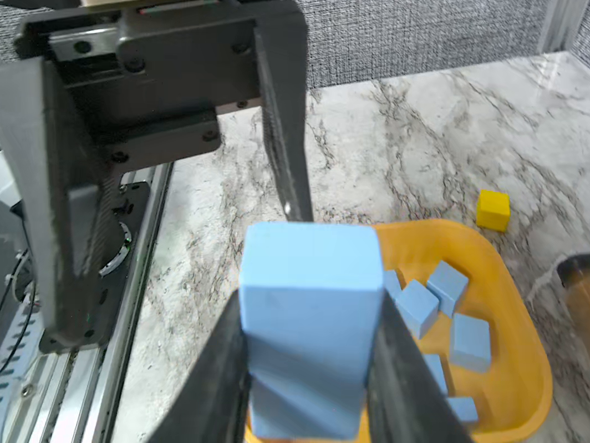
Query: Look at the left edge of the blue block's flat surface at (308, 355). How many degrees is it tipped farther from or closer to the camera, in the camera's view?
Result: 3° farther from the camera
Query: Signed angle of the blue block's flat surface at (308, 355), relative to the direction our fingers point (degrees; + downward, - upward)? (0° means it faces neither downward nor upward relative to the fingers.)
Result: -2
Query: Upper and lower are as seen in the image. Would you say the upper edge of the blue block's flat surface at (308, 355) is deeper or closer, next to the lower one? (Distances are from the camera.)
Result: Closer
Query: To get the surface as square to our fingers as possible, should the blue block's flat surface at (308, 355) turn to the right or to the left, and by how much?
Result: Turn it 1° to the right
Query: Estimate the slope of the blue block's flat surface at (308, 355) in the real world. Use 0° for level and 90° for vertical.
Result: 78°
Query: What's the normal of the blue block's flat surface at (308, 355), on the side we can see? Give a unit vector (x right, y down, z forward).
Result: [-0.06, 0.67, -0.74]
